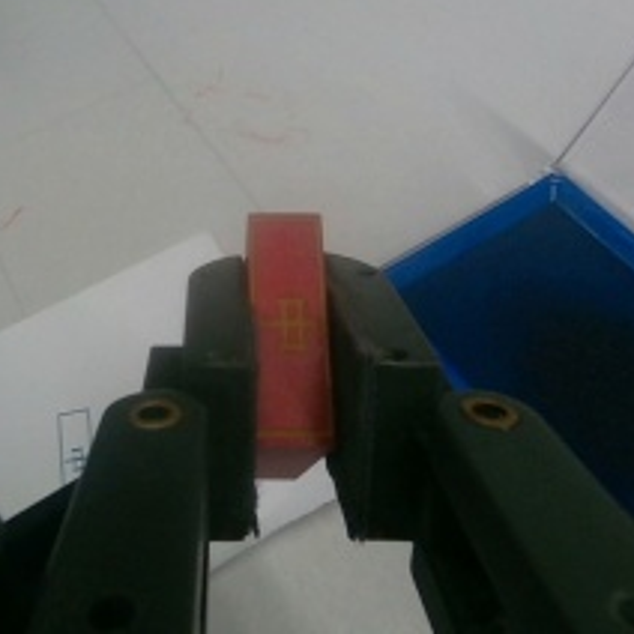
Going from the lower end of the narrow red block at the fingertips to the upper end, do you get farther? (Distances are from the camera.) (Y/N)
Y

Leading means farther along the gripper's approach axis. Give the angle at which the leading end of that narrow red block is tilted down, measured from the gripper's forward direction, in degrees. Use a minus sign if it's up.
-43

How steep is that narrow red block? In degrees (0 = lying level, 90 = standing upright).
4 deg

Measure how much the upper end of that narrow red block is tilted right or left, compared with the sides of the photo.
4 deg left

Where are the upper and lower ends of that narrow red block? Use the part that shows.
(282, 212) and (300, 476)

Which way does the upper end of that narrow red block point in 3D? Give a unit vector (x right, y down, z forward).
x=-0.08, y=-0.90, z=0.42

